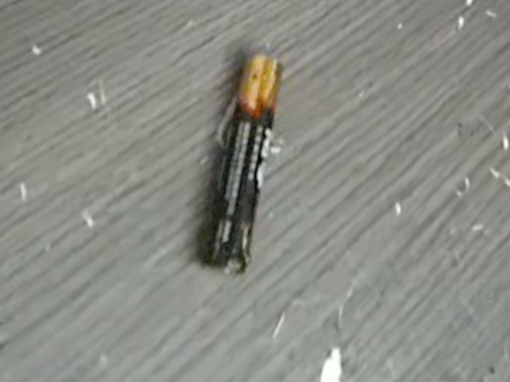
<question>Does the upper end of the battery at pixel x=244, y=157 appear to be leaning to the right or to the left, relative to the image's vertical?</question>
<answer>Right</answer>
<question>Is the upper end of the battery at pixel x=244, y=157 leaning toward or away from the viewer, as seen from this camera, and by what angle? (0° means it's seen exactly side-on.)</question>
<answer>6° away</answer>
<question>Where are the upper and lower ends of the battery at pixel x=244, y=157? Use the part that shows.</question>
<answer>x=265, y=54 and x=221, y=270</answer>
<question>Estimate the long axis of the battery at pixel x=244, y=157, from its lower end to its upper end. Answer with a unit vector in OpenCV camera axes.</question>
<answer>[0.20, -0.98, 0.09]</answer>
